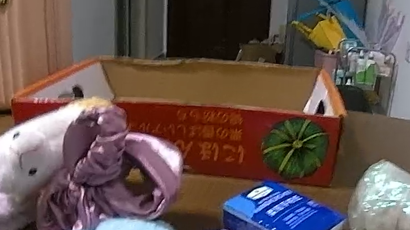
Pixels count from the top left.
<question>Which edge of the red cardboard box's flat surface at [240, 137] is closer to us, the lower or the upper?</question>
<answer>the upper edge</answer>
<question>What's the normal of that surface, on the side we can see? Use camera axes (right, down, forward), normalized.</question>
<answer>[-0.18, 0.33, -0.93]</answer>
